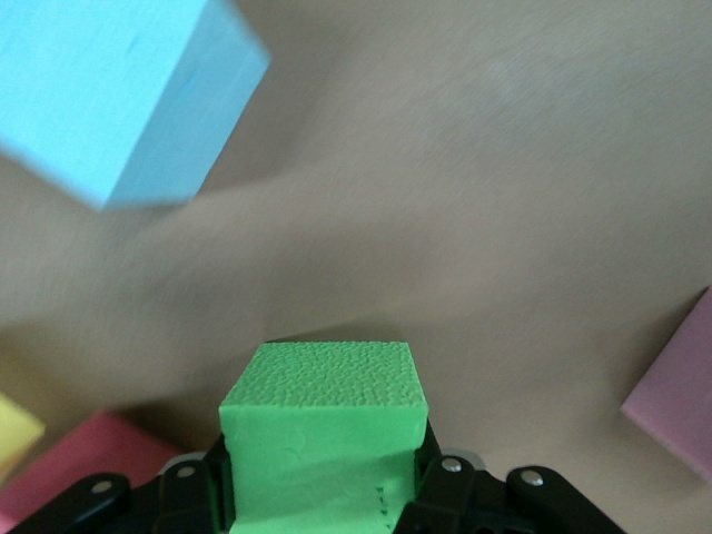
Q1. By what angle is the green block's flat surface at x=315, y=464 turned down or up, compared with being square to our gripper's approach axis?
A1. down by 1 deg

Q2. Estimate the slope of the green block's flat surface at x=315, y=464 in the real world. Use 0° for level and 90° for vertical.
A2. 2 deg

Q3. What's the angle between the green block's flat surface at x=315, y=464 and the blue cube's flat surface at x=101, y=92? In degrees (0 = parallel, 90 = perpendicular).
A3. 4 deg

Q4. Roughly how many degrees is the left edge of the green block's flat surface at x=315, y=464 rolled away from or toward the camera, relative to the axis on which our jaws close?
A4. 0 deg

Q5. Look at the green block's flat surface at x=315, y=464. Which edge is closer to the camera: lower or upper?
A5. upper

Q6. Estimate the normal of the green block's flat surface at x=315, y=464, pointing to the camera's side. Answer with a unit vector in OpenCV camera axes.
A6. x=0.00, y=0.13, z=-0.99

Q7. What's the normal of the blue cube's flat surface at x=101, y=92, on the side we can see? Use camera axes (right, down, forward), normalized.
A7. x=0.01, y=0.20, z=-0.98

